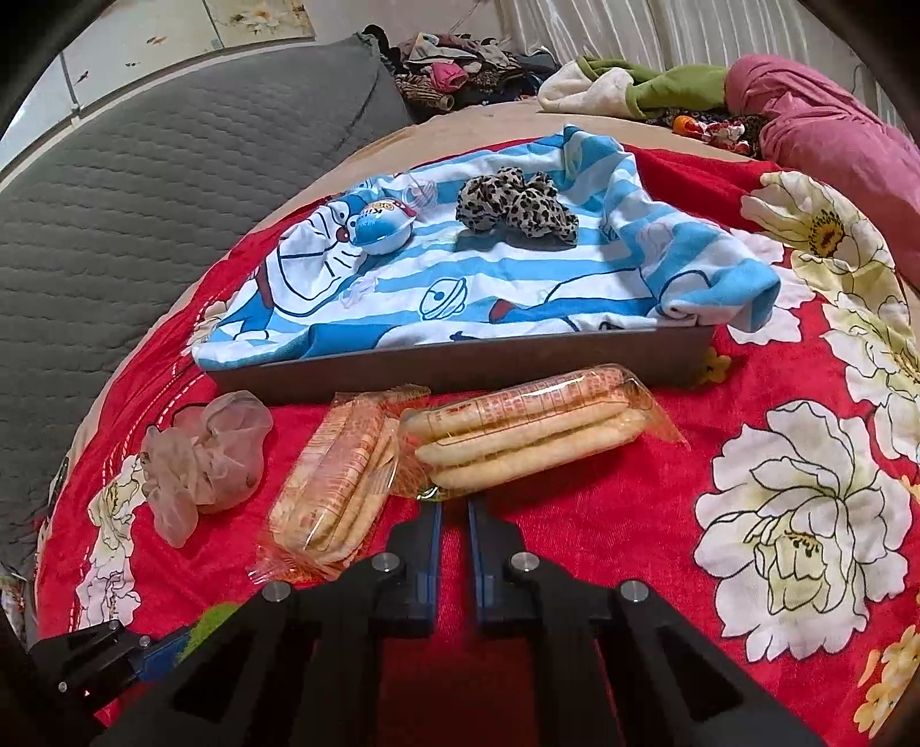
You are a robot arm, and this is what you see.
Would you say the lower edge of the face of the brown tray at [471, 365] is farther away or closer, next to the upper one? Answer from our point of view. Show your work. Normal (right, down, forward): [-0.19, 0.63, -0.75]
Result: Farther away.
